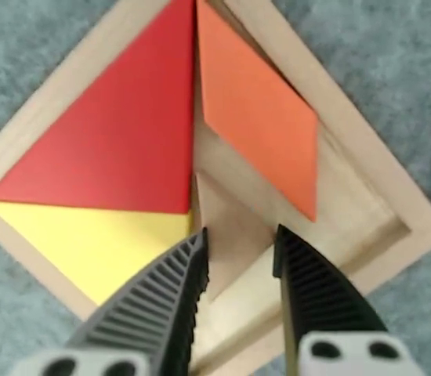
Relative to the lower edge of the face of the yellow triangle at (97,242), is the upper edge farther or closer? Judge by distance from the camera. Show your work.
Normal (right, down, forward): (-0.15, 0.27, -0.95)
Result: closer
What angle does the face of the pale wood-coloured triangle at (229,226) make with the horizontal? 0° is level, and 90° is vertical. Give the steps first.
Normal (right, down, forward): (0.01, 0.11, -0.99)
Up: (-0.16, 0.28, -0.95)
Result: 14°
